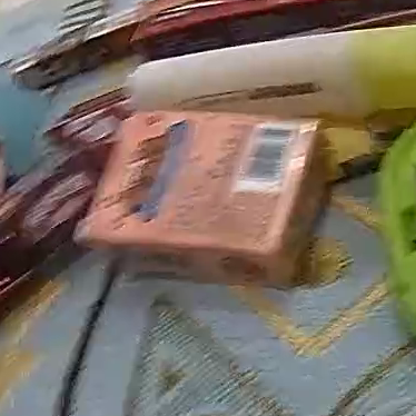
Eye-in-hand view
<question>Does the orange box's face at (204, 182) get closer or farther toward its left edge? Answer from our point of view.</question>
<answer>farther</answer>
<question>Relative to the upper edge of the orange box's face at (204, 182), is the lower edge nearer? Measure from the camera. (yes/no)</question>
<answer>yes</answer>
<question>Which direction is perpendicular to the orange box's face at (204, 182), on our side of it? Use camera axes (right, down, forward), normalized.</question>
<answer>x=-0.36, y=-0.50, z=-0.79</answer>
